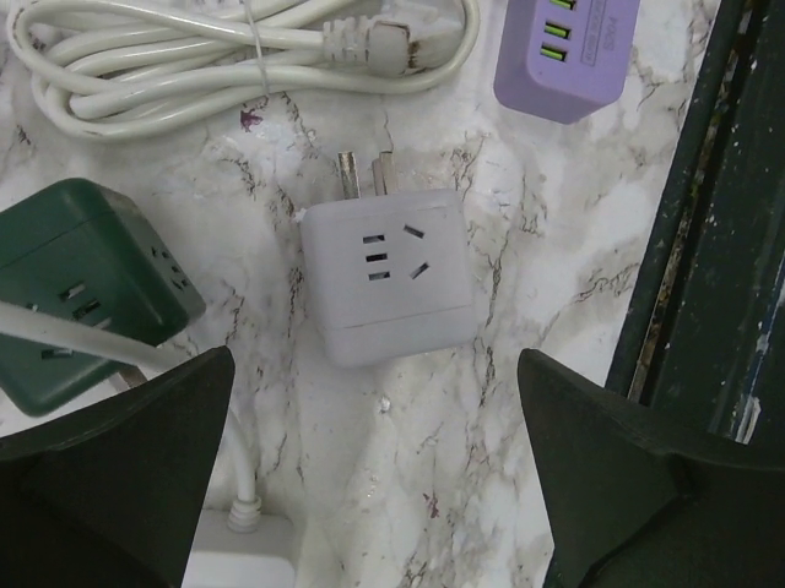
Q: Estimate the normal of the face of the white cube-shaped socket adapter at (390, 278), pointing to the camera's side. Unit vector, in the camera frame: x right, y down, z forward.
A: [0.20, 0.06, -0.98]
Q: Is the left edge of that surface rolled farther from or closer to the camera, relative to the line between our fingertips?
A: closer
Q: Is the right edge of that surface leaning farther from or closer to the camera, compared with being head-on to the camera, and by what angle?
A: farther by 11 degrees
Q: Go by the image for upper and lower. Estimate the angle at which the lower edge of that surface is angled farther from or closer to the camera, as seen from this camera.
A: farther by 2 degrees
